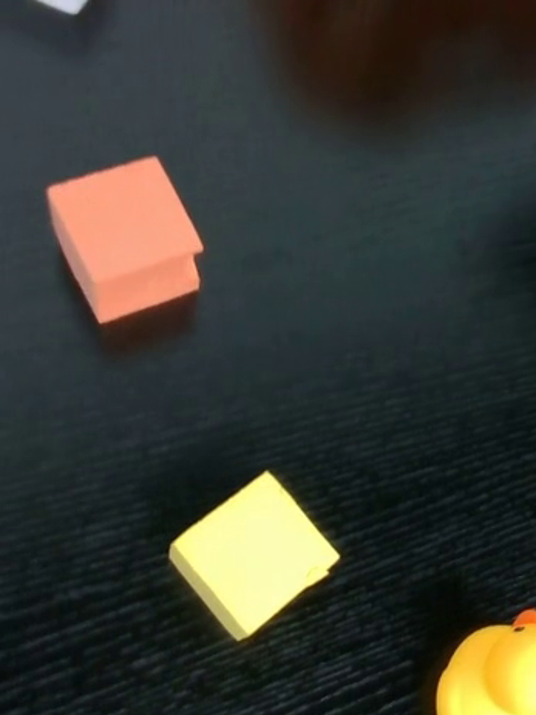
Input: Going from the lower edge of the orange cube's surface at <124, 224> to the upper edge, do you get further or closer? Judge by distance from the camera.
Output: Further.
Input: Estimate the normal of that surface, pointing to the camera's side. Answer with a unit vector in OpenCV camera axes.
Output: [0.12, -0.37, -0.92]
